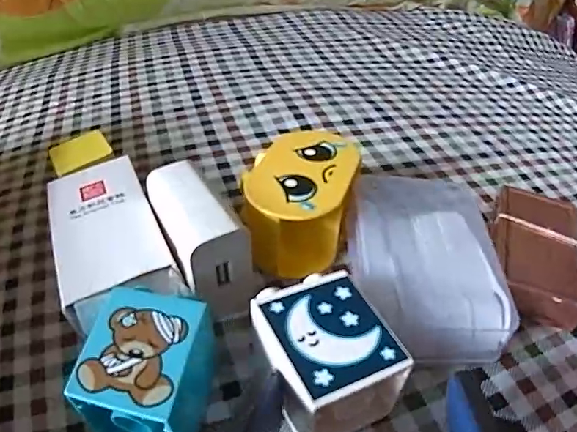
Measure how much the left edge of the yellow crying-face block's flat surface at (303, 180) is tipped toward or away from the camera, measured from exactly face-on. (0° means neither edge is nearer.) toward the camera by 5 deg
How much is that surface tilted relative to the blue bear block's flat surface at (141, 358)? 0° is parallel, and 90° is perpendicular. 1 deg
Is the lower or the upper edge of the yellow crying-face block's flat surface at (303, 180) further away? the upper edge
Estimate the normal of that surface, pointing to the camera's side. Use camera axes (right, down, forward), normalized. [0.02, -0.76, -0.66]
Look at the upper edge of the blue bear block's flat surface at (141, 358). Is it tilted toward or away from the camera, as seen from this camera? away from the camera
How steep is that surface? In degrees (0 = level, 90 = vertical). 1 deg
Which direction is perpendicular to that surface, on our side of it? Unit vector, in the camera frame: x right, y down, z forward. [0.04, -0.76, -0.65]
